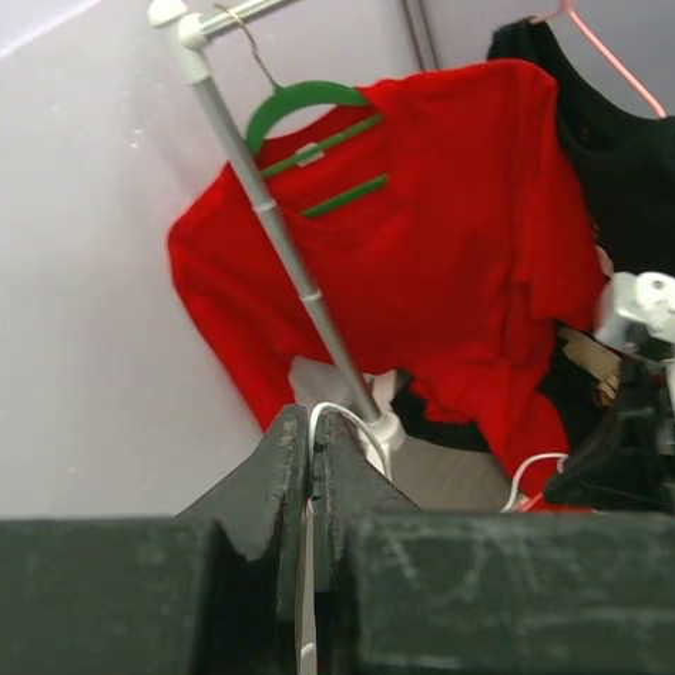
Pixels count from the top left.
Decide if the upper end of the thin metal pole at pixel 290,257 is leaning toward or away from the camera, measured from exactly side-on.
Toward the camera.
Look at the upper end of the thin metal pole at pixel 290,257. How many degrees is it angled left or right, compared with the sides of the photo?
Left by 27°.
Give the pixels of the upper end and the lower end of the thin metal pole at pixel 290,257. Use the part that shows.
200,80 and 374,422
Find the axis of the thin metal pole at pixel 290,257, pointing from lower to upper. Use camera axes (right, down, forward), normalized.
x=-0.35, y=-0.71, z=-0.61
